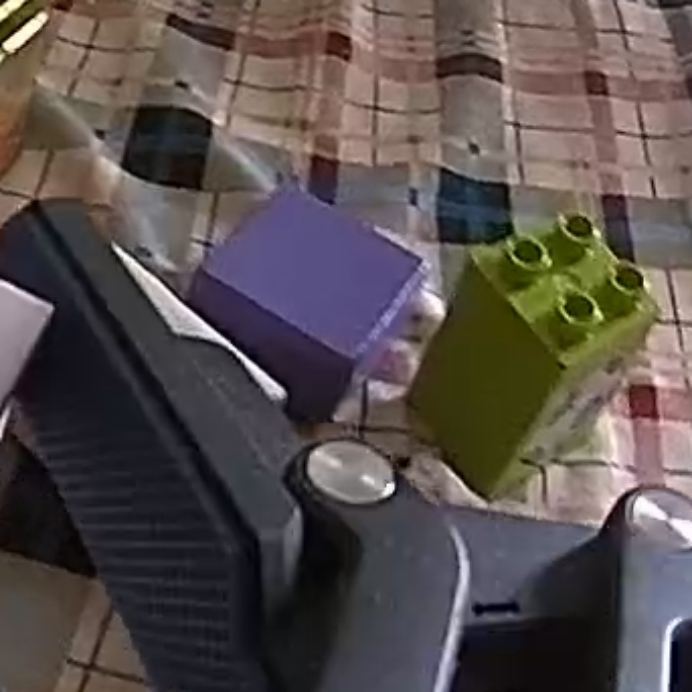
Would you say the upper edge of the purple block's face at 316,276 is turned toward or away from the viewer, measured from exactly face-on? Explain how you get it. Normal (right, down, forward): [0.30, -0.64, -0.71]
Result: away from the viewer
